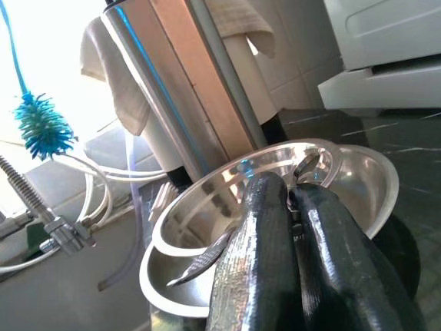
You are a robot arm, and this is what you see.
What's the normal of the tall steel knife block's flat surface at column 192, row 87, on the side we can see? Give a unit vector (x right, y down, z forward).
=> [-0.02, 0.29, -0.96]
